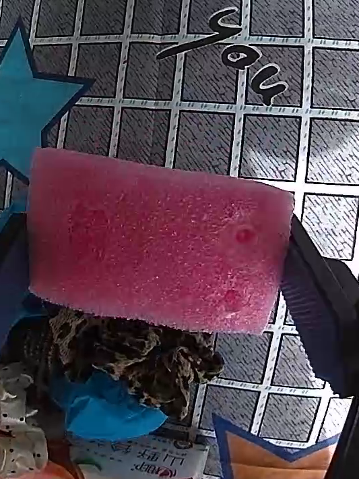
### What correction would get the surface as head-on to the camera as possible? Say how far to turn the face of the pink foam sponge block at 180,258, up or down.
turn it 17 degrees up

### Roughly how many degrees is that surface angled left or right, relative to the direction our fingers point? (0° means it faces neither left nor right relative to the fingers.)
6 degrees left

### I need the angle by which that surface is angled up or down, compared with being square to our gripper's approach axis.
18 degrees up

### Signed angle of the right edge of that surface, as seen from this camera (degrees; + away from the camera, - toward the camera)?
-2

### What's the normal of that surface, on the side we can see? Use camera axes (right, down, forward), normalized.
x=-0.04, y=0.25, z=-0.97

